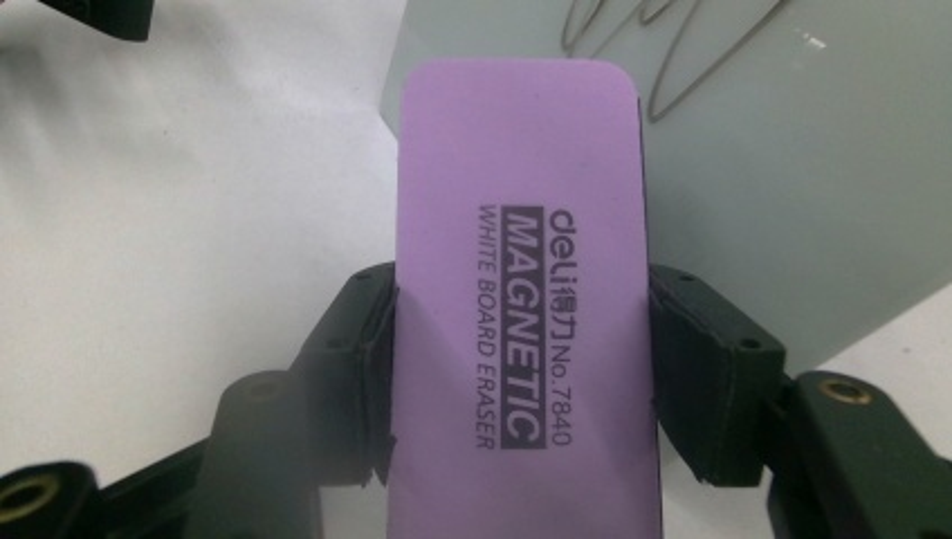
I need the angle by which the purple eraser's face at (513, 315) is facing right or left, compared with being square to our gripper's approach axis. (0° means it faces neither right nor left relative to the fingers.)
left by 2 deg
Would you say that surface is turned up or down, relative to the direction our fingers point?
up
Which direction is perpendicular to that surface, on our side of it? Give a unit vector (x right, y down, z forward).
x=-0.02, y=-0.13, z=-0.99
